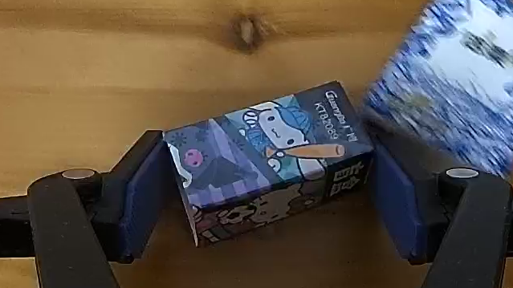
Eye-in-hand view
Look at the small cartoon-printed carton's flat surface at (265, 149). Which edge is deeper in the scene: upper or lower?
Upper
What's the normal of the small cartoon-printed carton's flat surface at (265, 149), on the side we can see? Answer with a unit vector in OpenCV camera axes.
[0.04, -0.45, -0.89]
